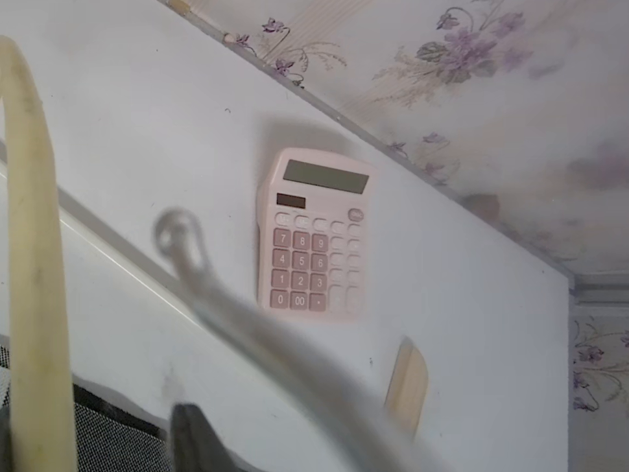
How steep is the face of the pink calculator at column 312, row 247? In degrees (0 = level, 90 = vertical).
7 degrees

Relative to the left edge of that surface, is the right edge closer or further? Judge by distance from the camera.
Further

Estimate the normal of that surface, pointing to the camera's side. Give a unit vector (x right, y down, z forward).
x=0.69, y=-0.01, z=-0.73

